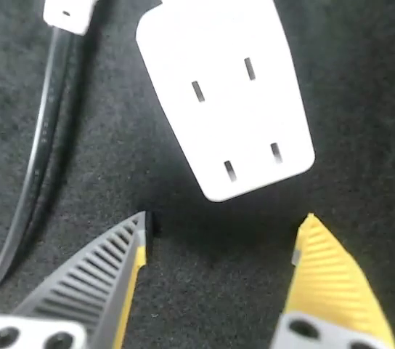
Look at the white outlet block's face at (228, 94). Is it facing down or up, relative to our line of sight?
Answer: Down.
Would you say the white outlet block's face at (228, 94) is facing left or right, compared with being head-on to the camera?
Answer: Right.
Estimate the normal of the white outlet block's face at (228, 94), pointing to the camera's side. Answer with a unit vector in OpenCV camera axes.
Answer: (0.09, 0.48, -0.87)
